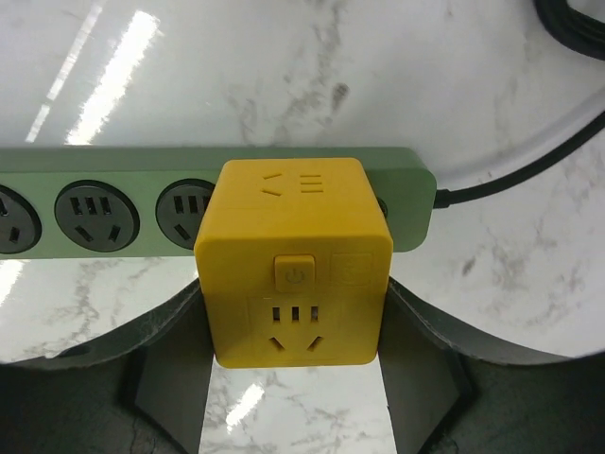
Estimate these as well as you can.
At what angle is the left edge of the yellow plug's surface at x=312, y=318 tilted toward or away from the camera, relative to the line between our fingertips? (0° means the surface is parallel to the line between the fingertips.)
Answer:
Toward the camera by 2 degrees.
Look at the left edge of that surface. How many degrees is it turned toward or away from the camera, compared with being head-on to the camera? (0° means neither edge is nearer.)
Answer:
Toward the camera by 5 degrees.
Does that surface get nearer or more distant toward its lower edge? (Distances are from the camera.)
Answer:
More distant.
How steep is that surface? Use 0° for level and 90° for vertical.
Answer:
6 degrees.
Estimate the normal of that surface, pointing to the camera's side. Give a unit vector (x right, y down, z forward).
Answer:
(0.04, 0.46, -0.89)
